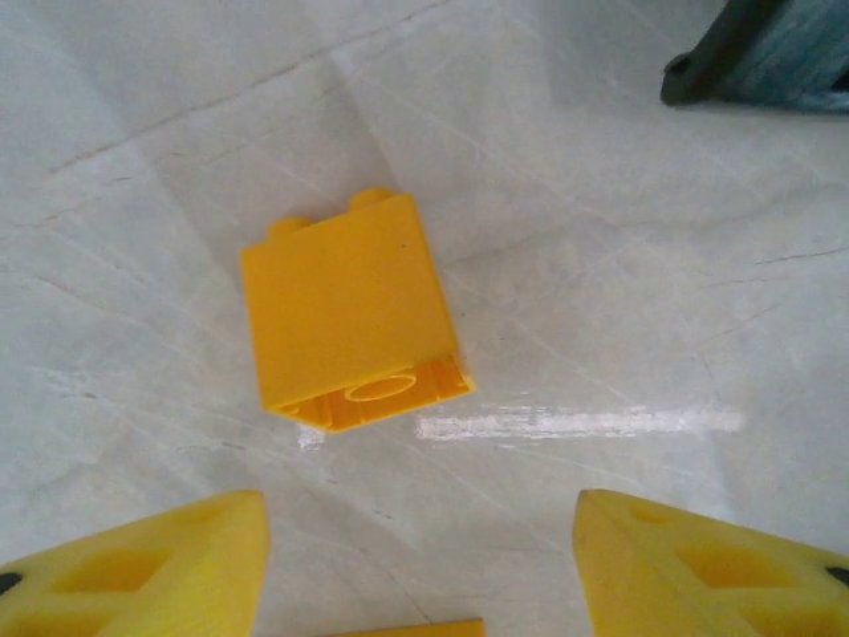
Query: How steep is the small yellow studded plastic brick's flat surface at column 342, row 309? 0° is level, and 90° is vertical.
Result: 38°
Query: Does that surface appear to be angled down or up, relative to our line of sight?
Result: Up
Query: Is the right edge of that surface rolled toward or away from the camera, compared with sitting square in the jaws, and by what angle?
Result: Toward by 9°
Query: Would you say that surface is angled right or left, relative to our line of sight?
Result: Left
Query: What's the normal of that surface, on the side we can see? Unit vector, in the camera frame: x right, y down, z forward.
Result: [-0.15, -0.25, -0.96]
